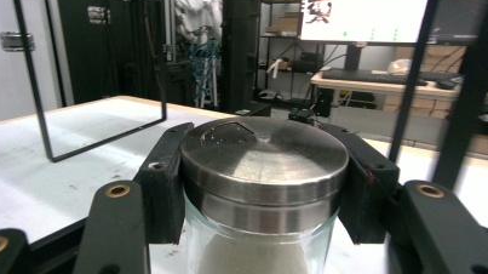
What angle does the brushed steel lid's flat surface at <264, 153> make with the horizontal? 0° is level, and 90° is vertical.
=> 3 deg
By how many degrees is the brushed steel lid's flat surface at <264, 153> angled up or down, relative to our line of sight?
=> up by 63 deg
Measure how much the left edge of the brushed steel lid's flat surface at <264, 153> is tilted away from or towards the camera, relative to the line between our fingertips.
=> towards by 1 deg
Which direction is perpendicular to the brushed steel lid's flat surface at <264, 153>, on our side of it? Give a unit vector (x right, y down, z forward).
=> [0.05, -0.91, -0.41]
